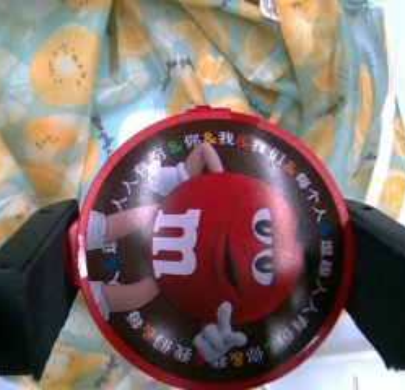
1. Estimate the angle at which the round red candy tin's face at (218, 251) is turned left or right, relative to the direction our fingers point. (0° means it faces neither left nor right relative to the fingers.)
1 degree right
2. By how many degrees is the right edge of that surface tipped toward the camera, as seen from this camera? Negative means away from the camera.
-9
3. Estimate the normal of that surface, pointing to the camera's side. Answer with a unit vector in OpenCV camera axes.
[0.11, 0.00, -0.99]
